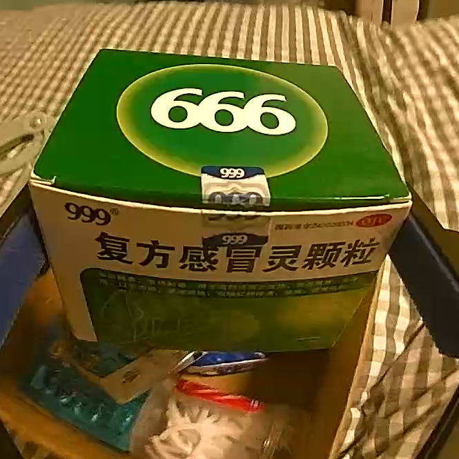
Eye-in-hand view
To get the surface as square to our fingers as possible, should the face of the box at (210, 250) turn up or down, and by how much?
Turn it up by 9 deg.
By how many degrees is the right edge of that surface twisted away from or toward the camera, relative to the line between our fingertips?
Away by 1 deg.
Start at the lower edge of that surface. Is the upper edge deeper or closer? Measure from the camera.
Closer.
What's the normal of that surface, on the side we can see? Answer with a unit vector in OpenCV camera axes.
x=0.04, y=0.72, z=-0.69
